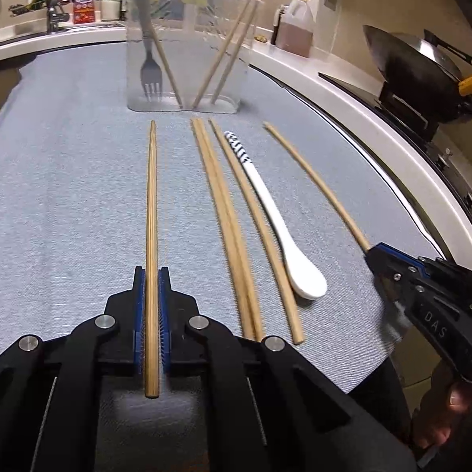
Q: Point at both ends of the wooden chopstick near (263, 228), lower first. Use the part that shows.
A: (300, 343) and (210, 118)
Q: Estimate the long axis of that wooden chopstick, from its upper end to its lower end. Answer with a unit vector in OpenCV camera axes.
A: [0.26, 0.80, -0.54]
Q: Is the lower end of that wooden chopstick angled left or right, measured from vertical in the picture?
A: right
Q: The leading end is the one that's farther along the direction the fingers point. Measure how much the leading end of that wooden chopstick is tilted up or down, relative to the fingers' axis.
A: 32° up
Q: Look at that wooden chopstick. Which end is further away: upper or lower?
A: upper
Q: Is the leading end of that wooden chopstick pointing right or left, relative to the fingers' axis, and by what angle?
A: 3° left
